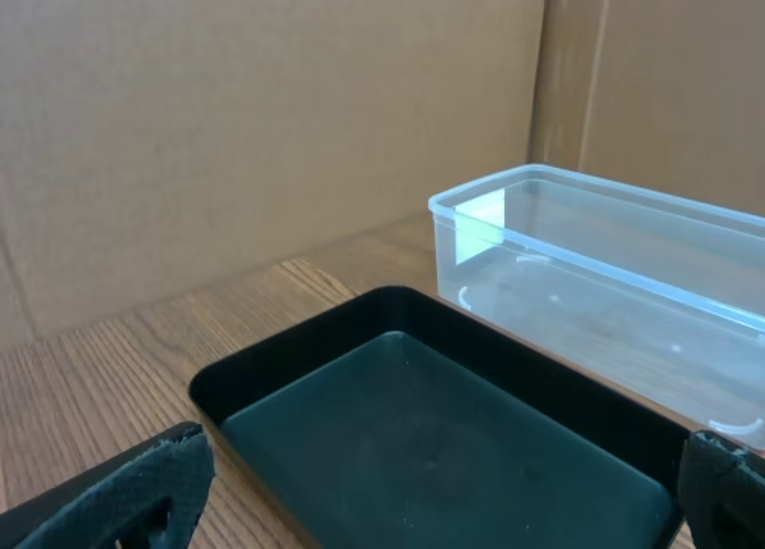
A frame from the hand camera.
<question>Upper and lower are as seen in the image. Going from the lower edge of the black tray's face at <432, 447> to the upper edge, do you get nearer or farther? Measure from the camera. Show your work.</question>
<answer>Normal (right, down, forward): [-0.05, -0.88, -0.48]
Result: farther</answer>
